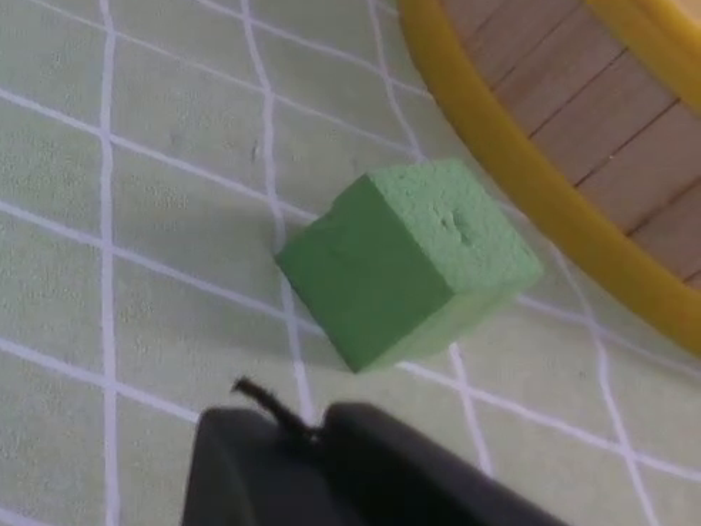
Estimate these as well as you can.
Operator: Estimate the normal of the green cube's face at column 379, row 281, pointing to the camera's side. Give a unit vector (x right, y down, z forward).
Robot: [-0.61, 0.17, -0.78]
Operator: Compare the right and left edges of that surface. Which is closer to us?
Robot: the right edge
